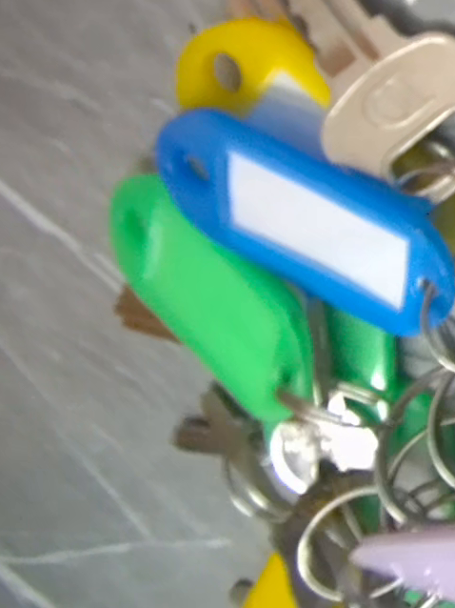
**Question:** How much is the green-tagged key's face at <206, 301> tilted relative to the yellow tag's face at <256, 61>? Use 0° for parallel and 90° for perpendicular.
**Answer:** 7°.

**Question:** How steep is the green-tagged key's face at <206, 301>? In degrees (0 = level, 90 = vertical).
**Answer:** 12°.

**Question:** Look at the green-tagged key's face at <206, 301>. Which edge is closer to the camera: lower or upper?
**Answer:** The upper edge.

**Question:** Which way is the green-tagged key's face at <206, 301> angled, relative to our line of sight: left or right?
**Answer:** Left.

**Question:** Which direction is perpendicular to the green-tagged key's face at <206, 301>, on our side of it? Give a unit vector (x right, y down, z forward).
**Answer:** (-0.85, 0.31, -0.43)

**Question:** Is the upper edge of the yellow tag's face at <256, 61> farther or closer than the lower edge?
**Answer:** Closer.

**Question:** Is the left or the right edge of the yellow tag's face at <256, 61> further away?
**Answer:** The left edge.

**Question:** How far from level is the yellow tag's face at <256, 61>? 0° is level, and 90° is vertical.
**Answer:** 9°.

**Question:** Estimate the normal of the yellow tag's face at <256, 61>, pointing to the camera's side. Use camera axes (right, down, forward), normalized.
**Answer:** (-0.78, 0.32, -0.53)

